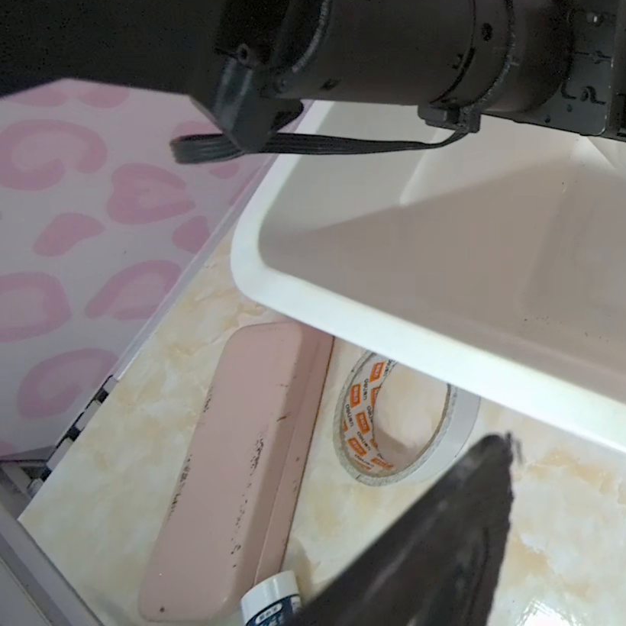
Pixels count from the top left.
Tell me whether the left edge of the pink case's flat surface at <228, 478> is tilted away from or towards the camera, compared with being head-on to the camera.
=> Away
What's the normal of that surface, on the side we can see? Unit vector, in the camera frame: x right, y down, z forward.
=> x=-0.69, y=-0.25, z=-0.67
